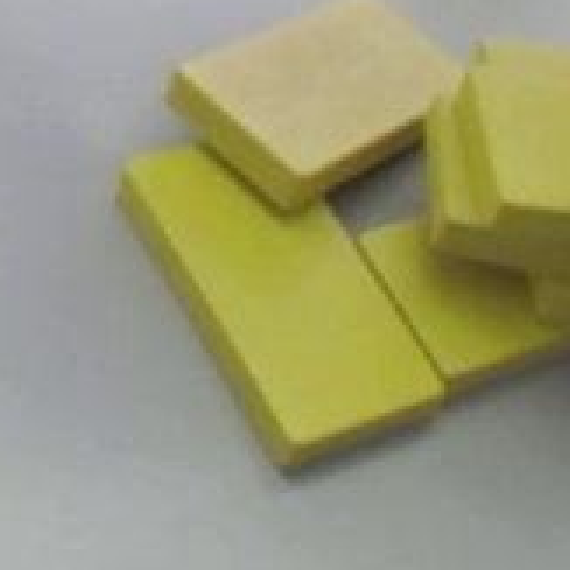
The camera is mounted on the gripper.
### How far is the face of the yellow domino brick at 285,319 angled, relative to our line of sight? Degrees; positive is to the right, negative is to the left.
14

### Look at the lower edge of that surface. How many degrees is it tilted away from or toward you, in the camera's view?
Toward me by 35 degrees

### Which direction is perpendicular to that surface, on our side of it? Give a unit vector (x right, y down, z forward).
[0.19, -0.59, -0.79]

